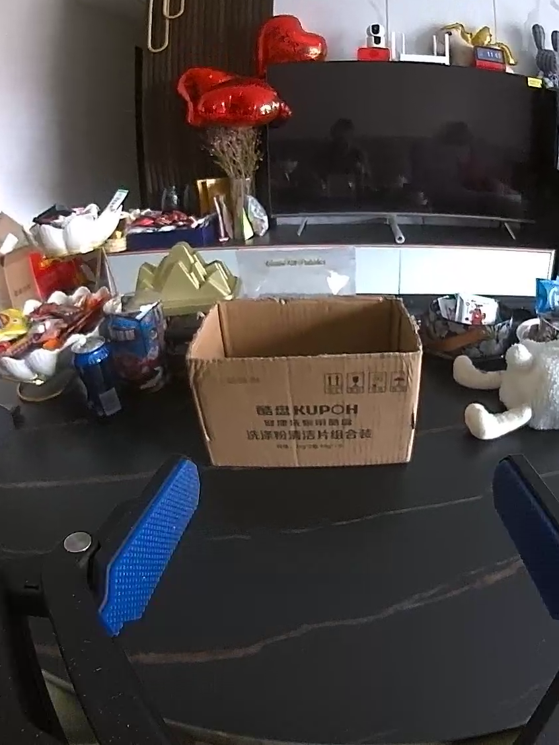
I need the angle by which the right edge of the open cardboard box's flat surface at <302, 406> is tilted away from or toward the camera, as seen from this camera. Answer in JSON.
{"direction": "toward", "degrees": 3}

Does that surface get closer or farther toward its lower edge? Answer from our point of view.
Farther

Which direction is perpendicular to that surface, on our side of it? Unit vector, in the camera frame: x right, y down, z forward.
(-0.09, 0.56, -0.83)

